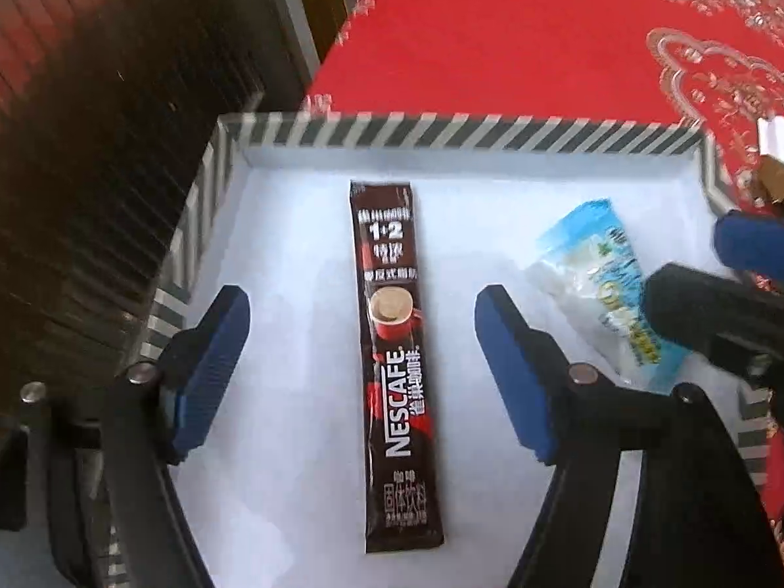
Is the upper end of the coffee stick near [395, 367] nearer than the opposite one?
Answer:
No
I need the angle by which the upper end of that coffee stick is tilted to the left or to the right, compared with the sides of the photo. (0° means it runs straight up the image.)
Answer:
Left by 3°
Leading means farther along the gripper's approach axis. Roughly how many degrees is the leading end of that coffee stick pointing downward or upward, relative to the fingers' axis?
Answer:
Up by 42°
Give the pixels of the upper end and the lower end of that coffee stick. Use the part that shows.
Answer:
[382, 179] and [404, 552]
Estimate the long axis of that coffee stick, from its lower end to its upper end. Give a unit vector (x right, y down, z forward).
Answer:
(-0.07, -0.95, 0.30)
